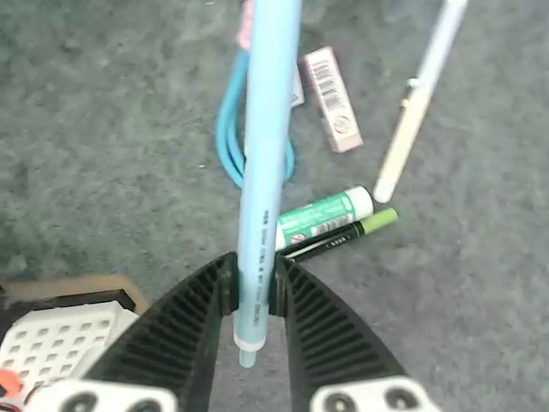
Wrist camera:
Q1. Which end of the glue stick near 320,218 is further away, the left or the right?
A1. Right.

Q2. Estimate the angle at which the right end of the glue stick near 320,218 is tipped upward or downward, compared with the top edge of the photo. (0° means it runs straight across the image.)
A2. Up by 22°.

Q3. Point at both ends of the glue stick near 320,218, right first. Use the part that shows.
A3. 370,197 and 271,238

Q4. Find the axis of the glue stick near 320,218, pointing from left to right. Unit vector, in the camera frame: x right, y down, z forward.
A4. x=0.92, y=-0.36, z=0.18

